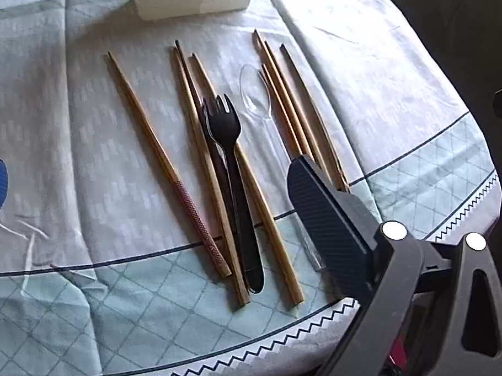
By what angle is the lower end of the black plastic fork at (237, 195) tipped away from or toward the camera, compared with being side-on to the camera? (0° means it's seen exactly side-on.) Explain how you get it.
Ends: lower (254, 293); upper (216, 96)
Axis, upper to lower (right, down, forward): x=0.22, y=0.94, z=-0.25
Result: 15° toward
